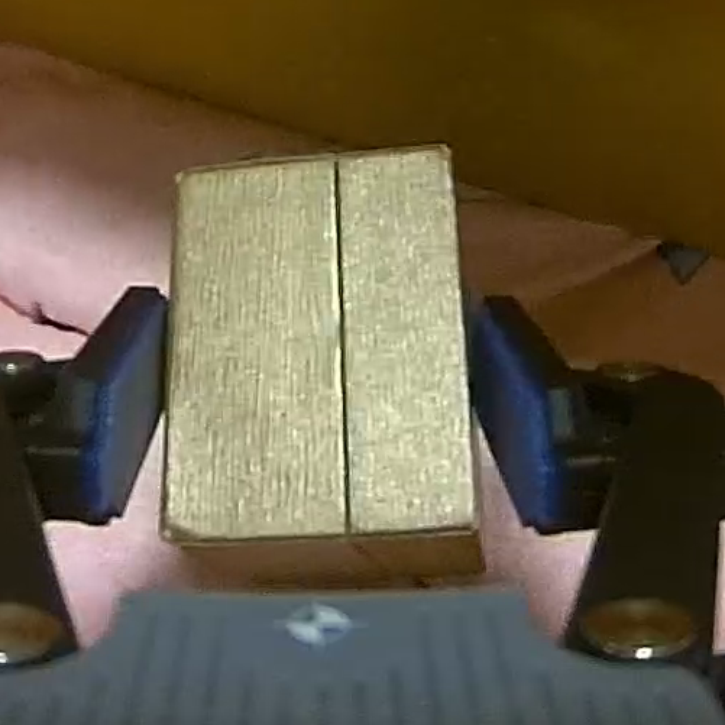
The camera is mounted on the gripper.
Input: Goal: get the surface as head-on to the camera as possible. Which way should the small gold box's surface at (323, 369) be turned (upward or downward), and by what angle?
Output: turn it 22° downward
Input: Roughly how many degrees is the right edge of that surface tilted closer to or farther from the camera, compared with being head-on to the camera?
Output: 6° closer to the camera
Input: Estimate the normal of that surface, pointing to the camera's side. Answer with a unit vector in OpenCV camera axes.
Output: [-0.07, -0.38, -0.92]
